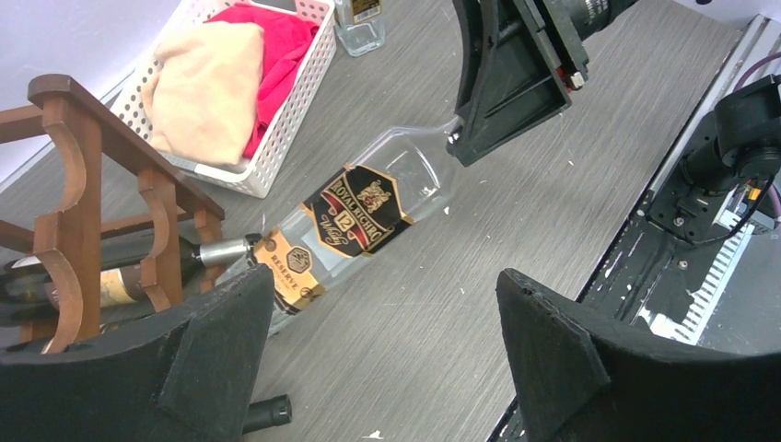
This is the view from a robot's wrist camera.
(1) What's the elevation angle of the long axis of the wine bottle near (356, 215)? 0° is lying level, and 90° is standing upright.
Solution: 21 deg
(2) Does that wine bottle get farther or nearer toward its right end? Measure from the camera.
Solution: nearer
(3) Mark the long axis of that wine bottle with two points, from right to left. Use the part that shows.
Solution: (463, 125) and (247, 308)
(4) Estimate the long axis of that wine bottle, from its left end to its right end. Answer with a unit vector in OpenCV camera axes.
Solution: x=0.76, y=-0.63, z=-0.17
